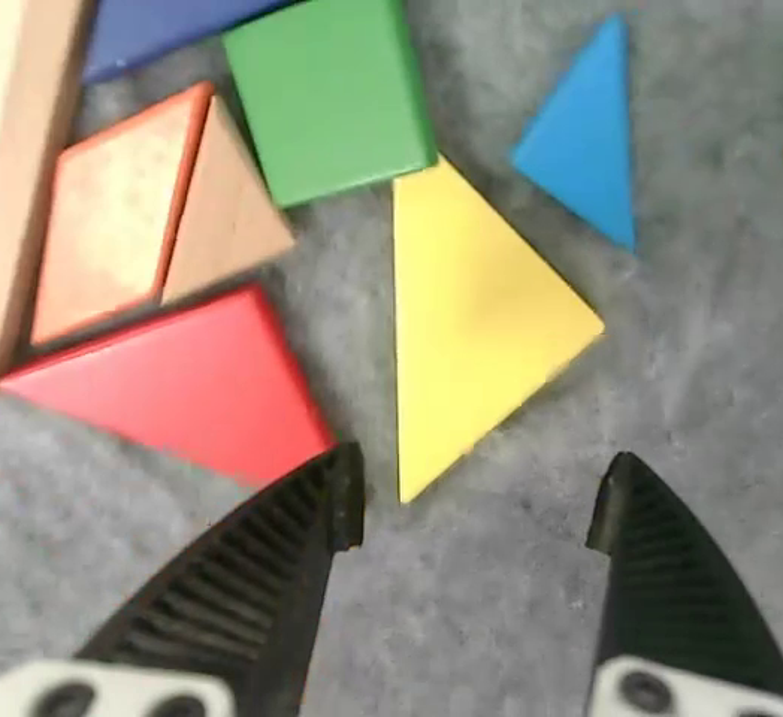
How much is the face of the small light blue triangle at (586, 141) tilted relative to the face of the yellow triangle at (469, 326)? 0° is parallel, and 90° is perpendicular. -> 1 degree
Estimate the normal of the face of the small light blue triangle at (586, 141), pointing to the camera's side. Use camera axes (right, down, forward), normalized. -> (-0.05, 0.38, -0.92)
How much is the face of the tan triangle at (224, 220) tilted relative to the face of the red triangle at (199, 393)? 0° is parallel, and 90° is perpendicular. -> 5 degrees
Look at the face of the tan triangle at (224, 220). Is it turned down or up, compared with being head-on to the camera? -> down
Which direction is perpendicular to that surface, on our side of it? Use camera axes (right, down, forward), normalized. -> (0.02, 0.46, -0.89)
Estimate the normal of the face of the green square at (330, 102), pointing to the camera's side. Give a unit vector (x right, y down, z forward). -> (-0.17, 0.35, -0.92)
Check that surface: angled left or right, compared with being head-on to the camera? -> left
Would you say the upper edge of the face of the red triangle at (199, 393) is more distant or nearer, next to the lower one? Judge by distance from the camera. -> nearer
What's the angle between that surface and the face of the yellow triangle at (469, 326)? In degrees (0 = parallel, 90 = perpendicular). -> 3 degrees
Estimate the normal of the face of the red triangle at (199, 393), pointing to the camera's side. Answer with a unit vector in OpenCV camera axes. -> (-0.02, 0.40, -0.91)
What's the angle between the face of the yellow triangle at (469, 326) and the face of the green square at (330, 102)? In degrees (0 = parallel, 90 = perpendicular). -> 6 degrees
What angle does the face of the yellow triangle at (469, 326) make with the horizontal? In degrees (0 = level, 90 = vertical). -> 3 degrees
